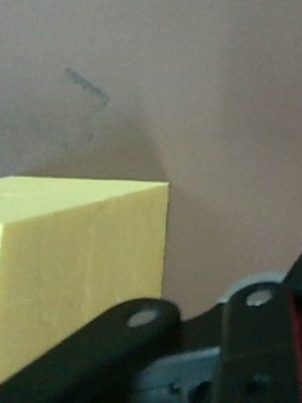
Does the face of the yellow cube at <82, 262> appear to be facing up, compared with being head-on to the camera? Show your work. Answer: Normal (right, down, forward): x=0.80, y=0.09, z=-0.59
Result: No
